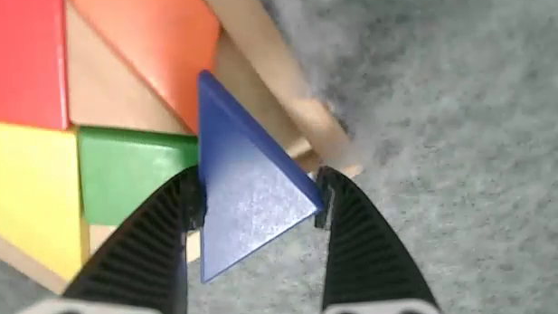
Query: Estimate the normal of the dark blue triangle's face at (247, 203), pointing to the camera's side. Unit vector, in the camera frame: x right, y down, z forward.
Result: [-0.09, 0.46, -0.88]
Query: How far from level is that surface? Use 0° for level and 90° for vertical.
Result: 12°
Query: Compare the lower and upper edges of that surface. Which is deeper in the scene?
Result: The lower edge
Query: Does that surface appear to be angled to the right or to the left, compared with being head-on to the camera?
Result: To the left
